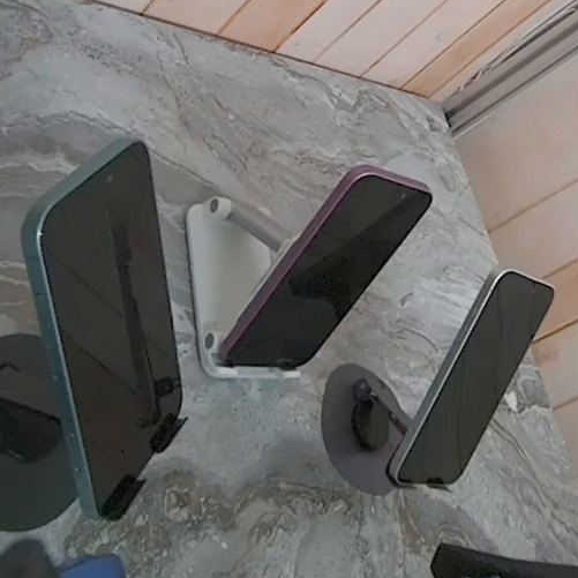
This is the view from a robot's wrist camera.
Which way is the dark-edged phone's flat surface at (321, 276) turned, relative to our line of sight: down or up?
Down.
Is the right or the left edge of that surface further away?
Right.
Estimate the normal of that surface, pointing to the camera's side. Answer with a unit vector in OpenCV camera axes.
x=0.41, y=0.72, z=-0.56
